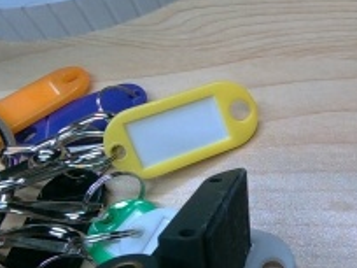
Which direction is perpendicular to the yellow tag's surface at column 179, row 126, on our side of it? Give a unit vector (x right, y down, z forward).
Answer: x=0.04, y=-0.01, z=-1.00
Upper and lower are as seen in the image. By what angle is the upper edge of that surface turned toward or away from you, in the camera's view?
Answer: 2 degrees away from me
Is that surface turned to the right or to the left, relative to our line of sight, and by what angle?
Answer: 3 degrees to the right
